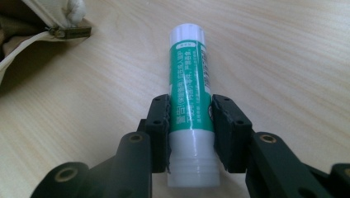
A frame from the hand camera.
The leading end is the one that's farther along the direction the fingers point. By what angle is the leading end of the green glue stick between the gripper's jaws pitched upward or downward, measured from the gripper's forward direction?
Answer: Up by 47 deg.
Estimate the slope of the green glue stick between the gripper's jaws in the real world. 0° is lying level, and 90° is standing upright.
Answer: 1 deg.
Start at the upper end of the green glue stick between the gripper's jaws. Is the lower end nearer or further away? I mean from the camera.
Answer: Nearer.
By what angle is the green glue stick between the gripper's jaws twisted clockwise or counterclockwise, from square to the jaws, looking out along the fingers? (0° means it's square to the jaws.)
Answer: CCW by 2 deg.
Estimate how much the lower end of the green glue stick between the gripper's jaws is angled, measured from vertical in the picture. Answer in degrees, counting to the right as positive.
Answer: 4
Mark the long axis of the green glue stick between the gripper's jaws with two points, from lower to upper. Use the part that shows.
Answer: (196, 187) and (185, 24)
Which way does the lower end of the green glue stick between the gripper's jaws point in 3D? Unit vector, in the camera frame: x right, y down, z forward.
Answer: (0.02, 0.91, -0.42)
